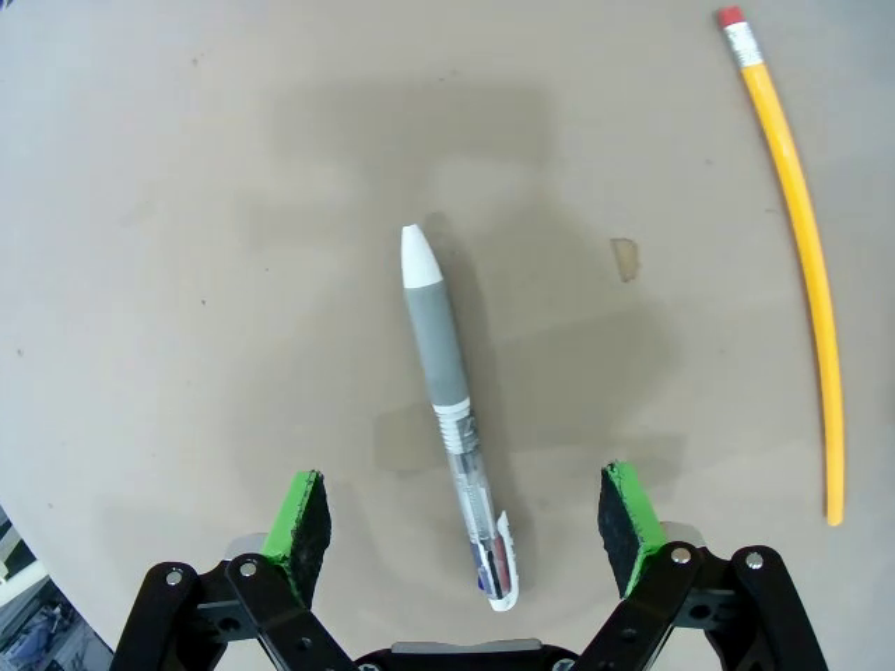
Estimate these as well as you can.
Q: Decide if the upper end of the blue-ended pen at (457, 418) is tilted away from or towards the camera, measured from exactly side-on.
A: Towards the camera
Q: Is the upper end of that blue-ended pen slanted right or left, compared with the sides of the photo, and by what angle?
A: Left by 14 degrees
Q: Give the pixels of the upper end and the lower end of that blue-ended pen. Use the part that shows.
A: (408, 226) and (506, 609)
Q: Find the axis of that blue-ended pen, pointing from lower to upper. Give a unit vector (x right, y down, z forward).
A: [-0.23, -0.92, -0.33]
